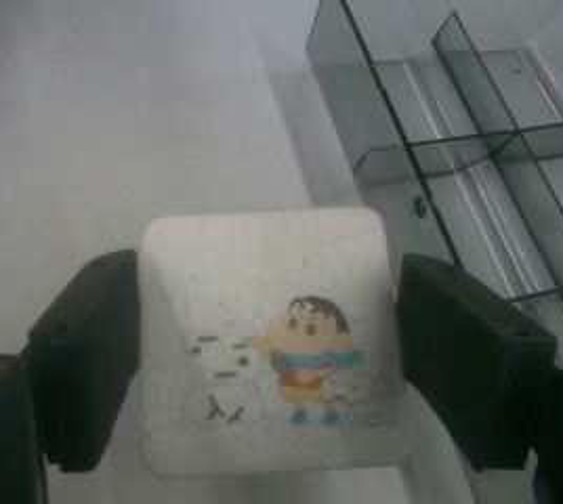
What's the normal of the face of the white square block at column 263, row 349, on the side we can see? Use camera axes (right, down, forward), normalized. x=0.11, y=-0.24, z=-0.96
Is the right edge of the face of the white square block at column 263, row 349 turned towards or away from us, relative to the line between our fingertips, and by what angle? 1° towards
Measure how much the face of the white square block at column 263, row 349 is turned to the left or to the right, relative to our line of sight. 4° right
